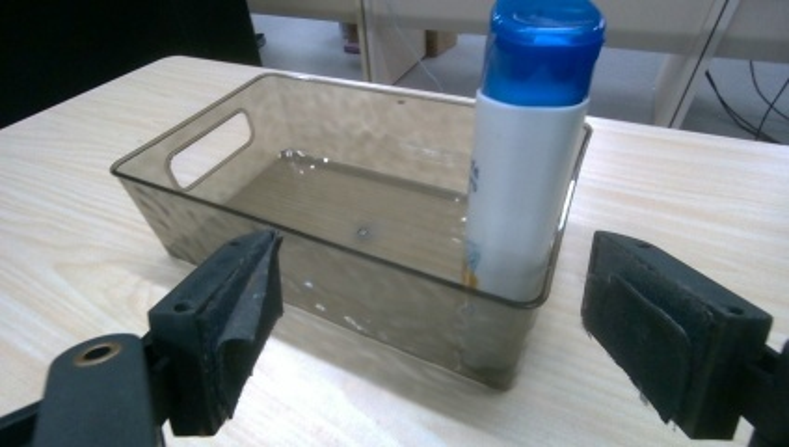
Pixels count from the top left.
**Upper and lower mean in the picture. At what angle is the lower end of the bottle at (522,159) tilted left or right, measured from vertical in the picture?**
9 degrees left

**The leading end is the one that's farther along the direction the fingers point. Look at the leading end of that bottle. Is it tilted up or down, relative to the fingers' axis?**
down

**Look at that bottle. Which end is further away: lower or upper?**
lower

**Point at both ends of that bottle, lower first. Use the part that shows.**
(501,298) and (546,0)

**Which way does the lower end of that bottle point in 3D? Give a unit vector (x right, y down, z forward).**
x=0.07, y=0.77, z=0.64

